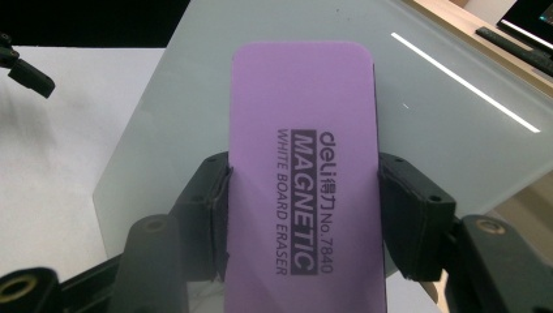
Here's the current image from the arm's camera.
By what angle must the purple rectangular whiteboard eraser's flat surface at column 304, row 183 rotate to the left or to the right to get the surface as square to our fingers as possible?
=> Turn it 4° right
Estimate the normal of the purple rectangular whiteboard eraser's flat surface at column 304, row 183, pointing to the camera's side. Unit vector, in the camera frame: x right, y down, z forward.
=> x=-0.06, y=-0.12, z=-0.99
